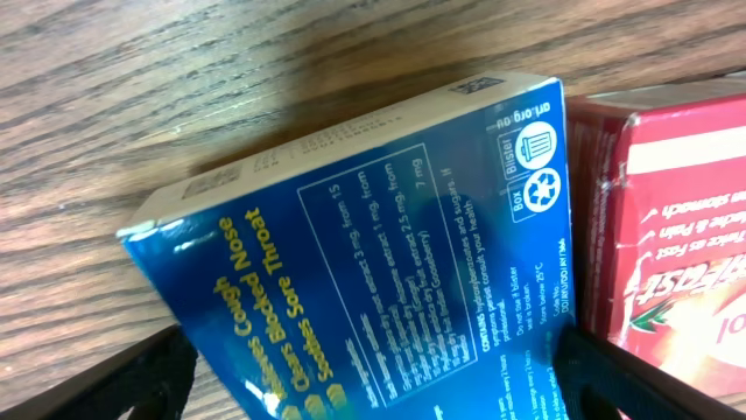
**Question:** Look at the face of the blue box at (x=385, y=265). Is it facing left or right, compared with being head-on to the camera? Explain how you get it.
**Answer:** Normal (right, down, forward): [0.20, 0.33, -0.92]
Result: Right.

